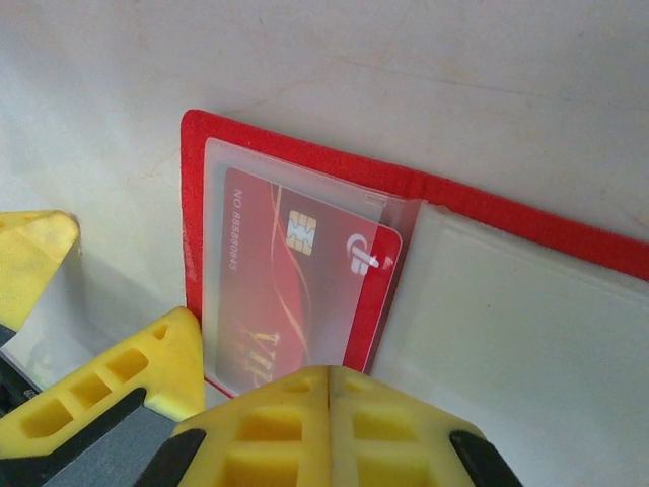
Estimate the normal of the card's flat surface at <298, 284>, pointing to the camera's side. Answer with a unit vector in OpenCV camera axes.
[-0.52, 0.31, -0.80]
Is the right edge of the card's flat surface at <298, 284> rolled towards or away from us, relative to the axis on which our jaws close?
towards
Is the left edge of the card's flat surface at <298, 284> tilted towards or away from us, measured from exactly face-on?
away
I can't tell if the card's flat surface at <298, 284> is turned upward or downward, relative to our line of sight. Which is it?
down
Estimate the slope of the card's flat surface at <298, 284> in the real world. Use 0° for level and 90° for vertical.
2 degrees
